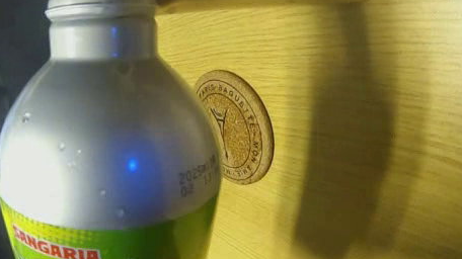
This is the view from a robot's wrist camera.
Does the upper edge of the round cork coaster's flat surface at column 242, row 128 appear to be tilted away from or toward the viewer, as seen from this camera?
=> toward the viewer
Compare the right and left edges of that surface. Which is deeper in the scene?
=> the left edge
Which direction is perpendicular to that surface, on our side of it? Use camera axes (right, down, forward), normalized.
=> [-0.75, 0.26, -0.61]
